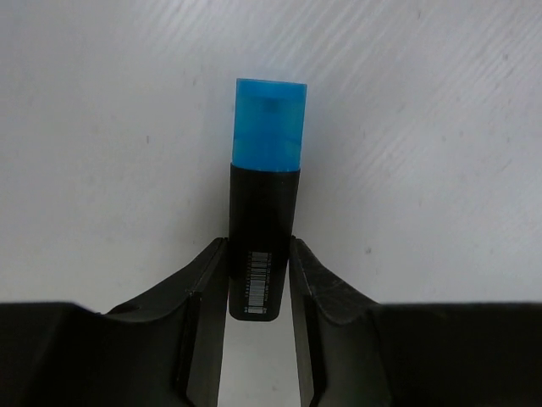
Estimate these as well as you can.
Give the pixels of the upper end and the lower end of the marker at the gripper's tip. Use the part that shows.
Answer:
272,81 and 251,320
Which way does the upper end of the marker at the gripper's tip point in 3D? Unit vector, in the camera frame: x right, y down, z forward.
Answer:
x=0.09, y=-0.93, z=-0.35
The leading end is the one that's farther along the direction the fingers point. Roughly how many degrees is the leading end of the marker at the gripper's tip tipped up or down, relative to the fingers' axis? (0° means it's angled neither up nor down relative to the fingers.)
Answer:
up by 61°
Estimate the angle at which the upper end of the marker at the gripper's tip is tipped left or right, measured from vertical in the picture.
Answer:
right by 5°
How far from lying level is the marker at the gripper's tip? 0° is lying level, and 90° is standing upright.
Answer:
2°
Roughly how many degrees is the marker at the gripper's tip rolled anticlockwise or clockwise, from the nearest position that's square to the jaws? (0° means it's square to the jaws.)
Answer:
clockwise by 7°
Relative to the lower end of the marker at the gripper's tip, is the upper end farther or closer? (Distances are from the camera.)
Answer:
closer
